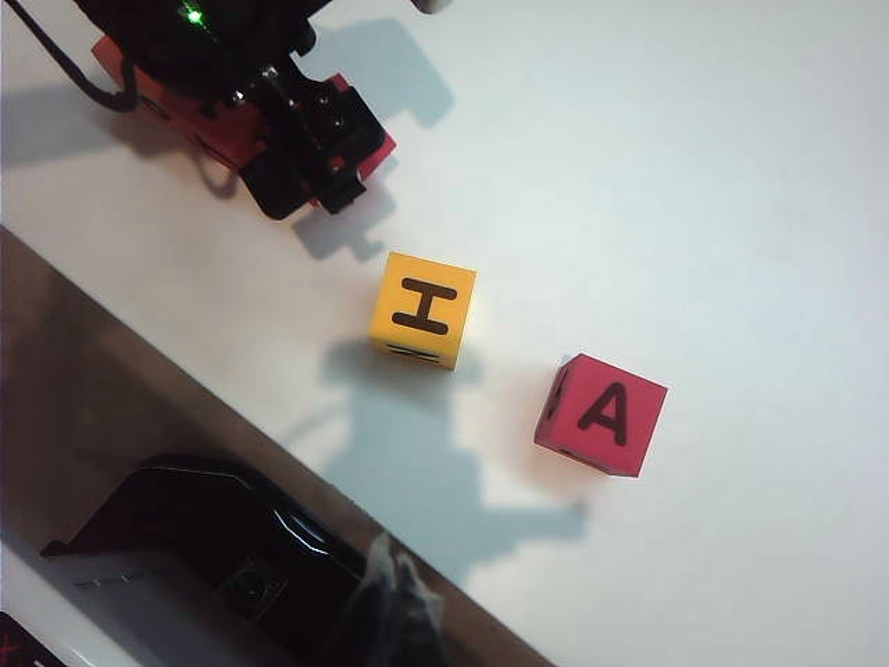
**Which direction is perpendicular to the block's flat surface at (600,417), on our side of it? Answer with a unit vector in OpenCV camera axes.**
[0.01, -0.19, -0.98]

